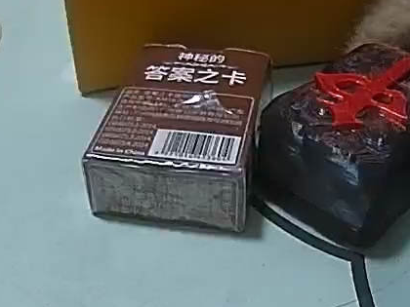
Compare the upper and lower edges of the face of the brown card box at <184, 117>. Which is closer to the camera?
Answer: lower
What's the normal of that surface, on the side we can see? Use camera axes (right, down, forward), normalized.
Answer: x=-0.03, y=-0.73, z=-0.68
